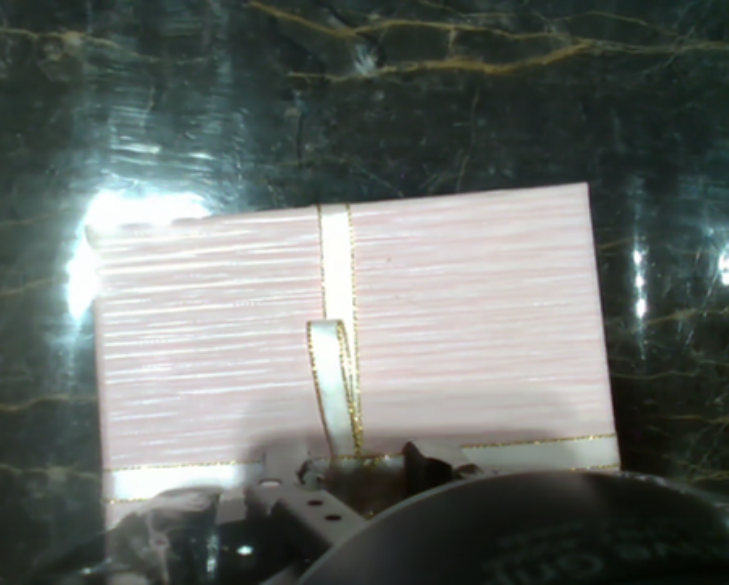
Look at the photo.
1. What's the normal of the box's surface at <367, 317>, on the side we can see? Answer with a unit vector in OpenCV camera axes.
[0.15, -0.10, -0.98]
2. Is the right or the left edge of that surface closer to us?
Left
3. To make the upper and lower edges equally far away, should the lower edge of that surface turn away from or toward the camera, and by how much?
Turn it away from the camera by 4°
